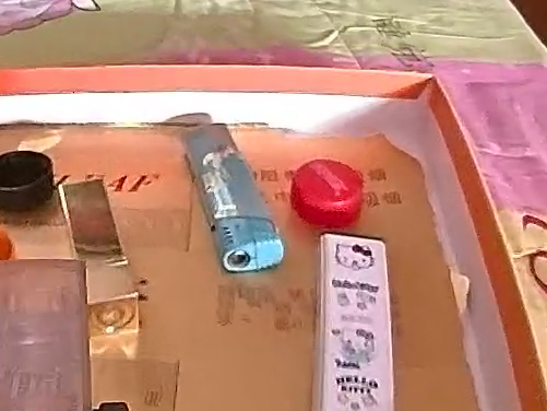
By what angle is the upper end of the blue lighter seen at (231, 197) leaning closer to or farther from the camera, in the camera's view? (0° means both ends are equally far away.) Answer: 50° farther
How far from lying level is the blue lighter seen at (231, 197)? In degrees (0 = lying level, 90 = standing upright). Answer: 3°
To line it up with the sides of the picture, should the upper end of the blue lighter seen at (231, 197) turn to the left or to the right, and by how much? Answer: Turn it 22° right
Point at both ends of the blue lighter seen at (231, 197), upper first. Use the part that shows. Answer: (200, 123) and (260, 272)
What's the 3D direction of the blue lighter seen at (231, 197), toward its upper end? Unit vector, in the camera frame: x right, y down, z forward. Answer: (-0.29, -0.62, 0.73)
